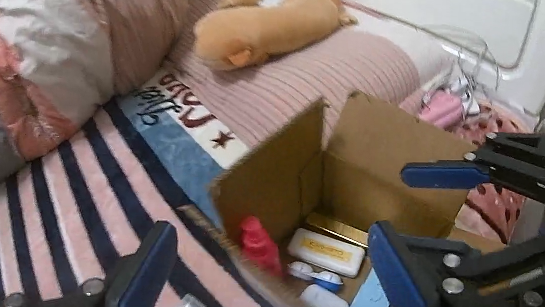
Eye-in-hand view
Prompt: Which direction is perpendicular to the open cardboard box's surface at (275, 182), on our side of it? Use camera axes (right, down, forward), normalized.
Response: [0.72, 0.44, -0.53]

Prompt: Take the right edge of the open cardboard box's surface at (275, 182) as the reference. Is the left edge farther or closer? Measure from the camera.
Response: closer

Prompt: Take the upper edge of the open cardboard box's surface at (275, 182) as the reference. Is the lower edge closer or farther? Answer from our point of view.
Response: farther

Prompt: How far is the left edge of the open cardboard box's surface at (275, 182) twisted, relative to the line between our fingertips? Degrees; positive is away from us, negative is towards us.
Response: -46

